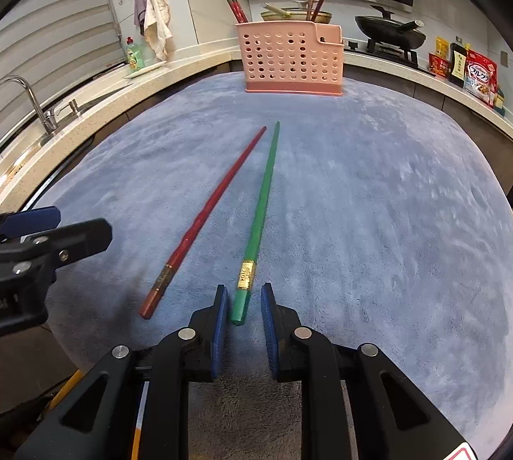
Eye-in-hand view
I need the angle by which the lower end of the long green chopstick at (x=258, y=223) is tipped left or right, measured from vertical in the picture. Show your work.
Ends: lower (x=236, y=324); upper (x=278, y=121)
Result: 12 deg left.
